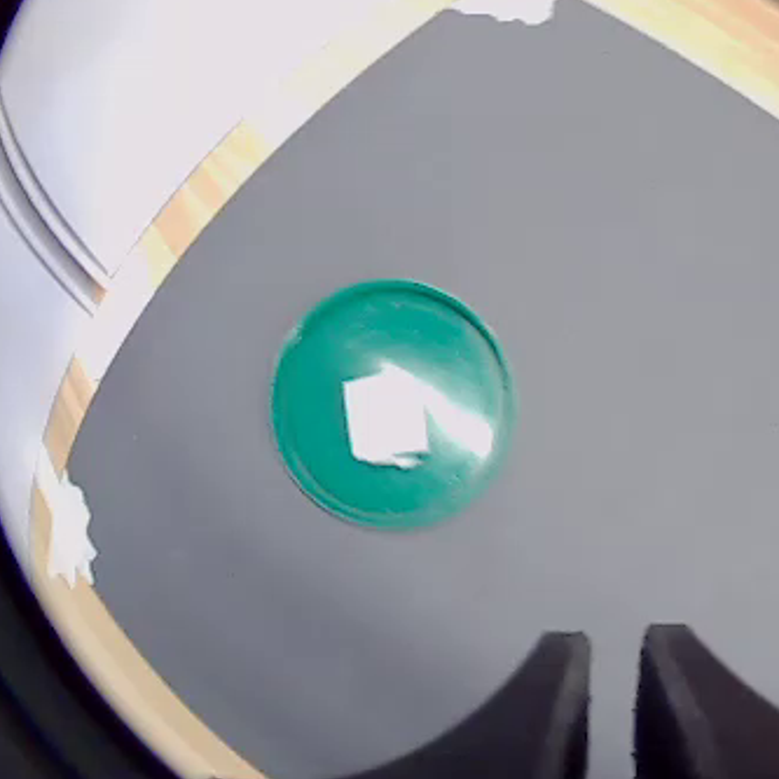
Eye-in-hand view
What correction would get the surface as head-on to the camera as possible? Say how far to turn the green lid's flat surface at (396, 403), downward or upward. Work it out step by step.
Normal (right, down, forward): x=-0.15, y=-0.24, z=-0.96
Result: Turn it downward by 13 degrees.

